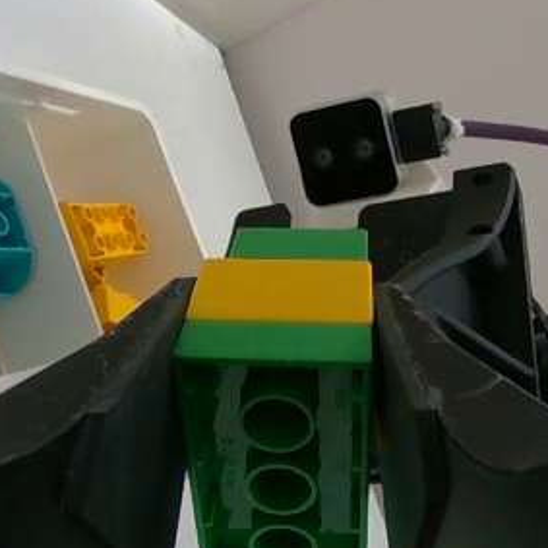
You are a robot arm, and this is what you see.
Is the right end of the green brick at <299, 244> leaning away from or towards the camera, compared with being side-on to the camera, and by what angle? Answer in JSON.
{"direction": "towards", "degrees": 5}
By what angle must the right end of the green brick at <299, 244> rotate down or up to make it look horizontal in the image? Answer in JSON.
{"turn": "up", "degrees": 1}
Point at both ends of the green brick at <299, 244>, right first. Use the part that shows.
<367, 244> and <231, 243>
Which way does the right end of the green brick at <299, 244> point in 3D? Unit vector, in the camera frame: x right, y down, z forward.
x=0.99, y=0.01, z=-0.12
